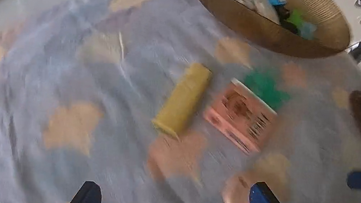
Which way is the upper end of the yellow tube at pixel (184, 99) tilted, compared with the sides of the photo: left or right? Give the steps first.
Ends: upper (204, 65); lower (164, 133)
Result: Right.
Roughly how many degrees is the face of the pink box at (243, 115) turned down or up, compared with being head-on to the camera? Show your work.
Normal (right, down, forward): [0.19, -0.49, -0.85]
Result: Up by 29 deg.
